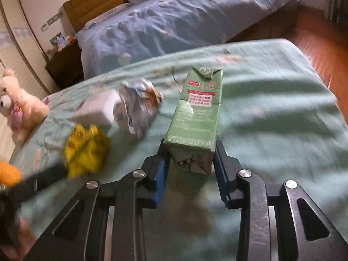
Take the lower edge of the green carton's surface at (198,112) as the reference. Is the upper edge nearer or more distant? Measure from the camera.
More distant.

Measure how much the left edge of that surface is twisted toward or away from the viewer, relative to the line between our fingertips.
7° away from the viewer.

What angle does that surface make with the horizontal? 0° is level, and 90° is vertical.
10°.

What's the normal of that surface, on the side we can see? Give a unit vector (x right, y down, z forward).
[-0.19, -0.53, -0.82]

